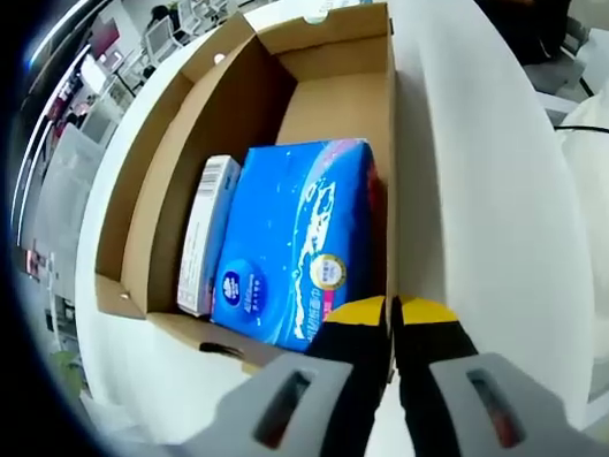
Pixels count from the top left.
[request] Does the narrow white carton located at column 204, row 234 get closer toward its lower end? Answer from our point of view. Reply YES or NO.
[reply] YES
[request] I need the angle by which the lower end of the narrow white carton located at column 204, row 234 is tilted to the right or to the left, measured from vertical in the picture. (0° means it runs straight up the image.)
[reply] 13° left
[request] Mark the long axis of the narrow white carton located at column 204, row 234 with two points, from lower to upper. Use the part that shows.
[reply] column 191, row 316 and column 229, row 155
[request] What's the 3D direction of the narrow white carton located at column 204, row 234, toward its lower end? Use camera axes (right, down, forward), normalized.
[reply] x=-0.16, y=0.95, z=-0.28
